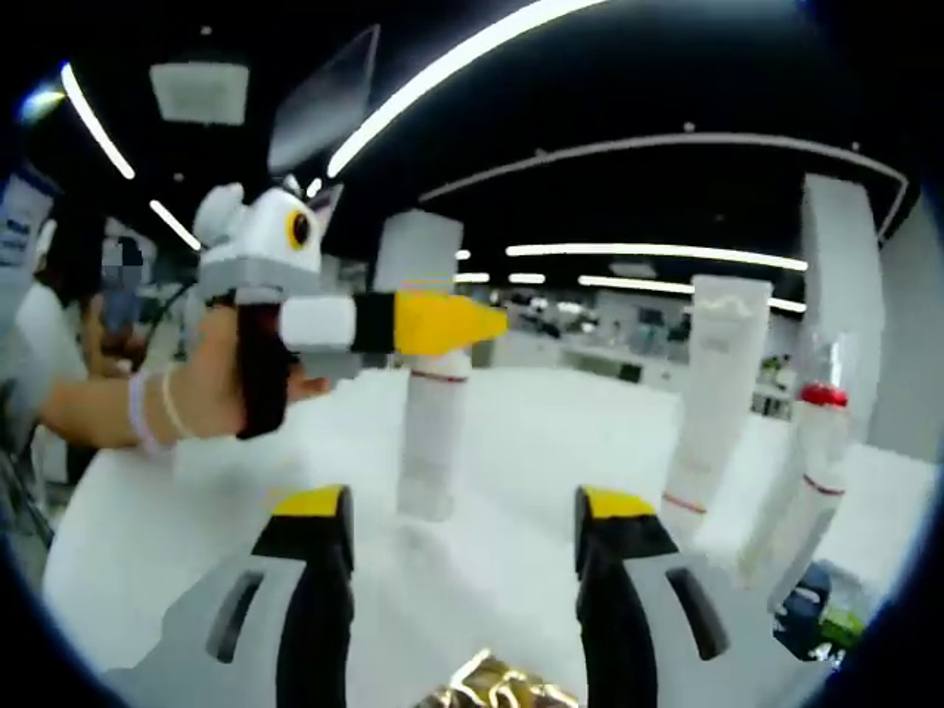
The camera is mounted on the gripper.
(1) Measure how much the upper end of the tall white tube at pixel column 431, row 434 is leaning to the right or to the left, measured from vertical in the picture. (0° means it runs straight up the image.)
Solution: 6° right
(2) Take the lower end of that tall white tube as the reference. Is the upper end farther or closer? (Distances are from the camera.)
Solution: Closer
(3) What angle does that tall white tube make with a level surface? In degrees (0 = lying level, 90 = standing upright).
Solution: 89°
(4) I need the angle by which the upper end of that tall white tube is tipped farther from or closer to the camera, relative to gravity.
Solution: 1° closer
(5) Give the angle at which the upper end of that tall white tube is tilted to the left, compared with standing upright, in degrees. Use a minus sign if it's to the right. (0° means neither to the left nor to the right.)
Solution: 0
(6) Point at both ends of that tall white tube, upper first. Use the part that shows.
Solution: column 440, row 348 and column 423, row 519
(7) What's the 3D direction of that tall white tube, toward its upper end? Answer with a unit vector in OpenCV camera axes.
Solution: [0.12, -0.98, -0.13]
